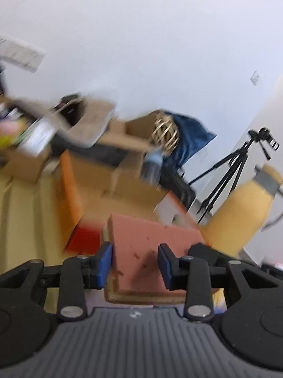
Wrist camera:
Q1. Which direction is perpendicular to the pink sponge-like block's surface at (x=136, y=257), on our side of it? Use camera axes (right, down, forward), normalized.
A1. [0.38, -0.70, -0.61]

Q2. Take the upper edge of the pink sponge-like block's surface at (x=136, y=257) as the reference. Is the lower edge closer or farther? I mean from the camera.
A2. Closer

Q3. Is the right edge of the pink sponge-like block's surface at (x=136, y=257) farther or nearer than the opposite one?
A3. Farther

